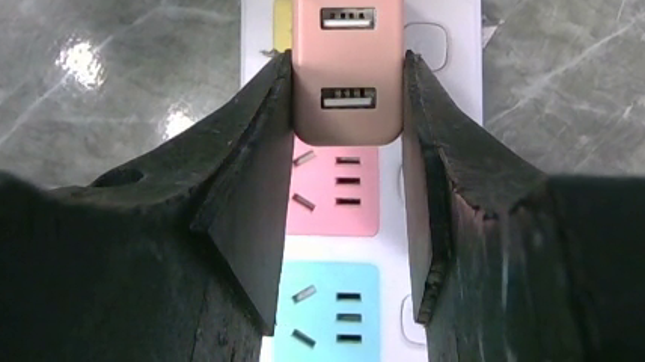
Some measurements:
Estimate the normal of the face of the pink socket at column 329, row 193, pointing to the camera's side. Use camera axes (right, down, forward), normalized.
(-0.09, 0.31, -0.95)
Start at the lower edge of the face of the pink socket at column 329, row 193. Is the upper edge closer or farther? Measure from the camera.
closer
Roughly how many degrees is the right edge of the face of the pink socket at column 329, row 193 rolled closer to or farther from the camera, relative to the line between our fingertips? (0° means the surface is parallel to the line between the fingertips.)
0 deg
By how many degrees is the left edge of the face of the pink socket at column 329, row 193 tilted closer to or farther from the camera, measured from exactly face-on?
farther by 5 deg
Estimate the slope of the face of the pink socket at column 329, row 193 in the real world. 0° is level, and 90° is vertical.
7 deg
